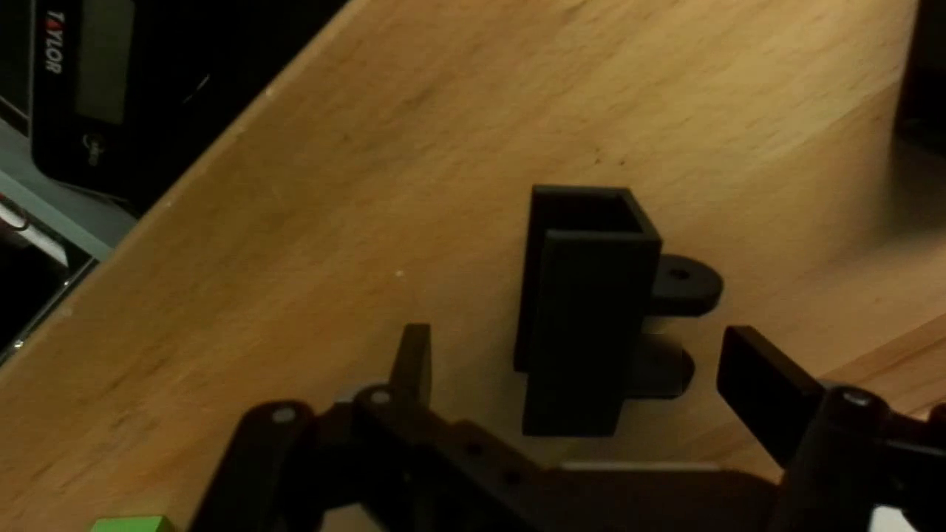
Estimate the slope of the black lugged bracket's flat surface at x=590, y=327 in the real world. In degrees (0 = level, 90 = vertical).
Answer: 1 degree
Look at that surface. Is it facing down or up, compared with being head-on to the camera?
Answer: down
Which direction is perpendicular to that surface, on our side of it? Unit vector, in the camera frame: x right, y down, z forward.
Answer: (0.01, 0.50, -0.87)
